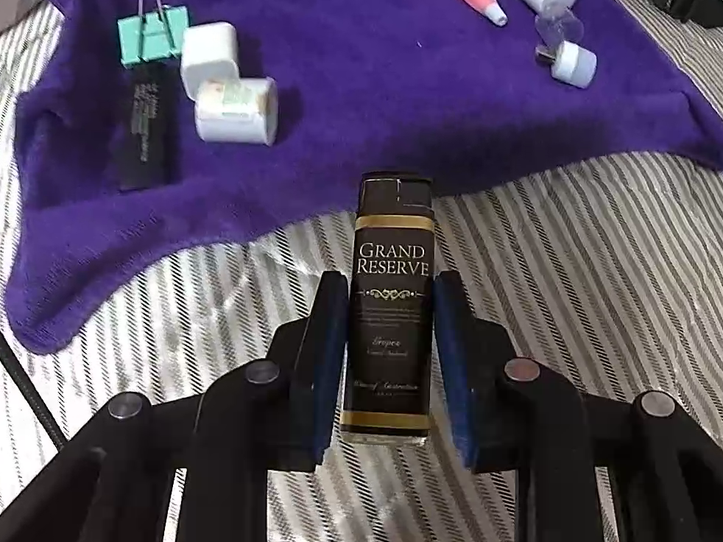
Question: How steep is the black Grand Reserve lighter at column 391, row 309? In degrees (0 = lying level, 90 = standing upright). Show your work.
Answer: Ends: upper column 400, row 173; lower column 381, row 444
Axis, lower to upper (right, down, forward): [0.09, -0.96, 0.27]
Up: [0.06, -0.36, -0.93]
Result: 5 degrees

